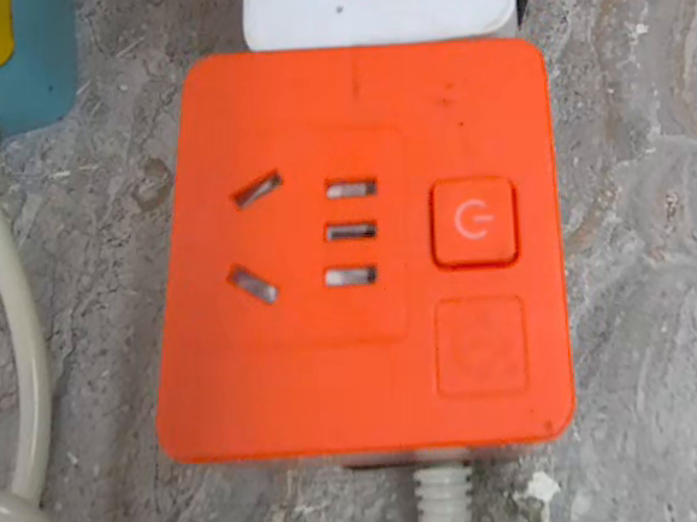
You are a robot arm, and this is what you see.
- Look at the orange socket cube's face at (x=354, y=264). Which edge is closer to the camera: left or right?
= Right
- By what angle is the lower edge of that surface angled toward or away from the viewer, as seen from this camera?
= Toward by 7°
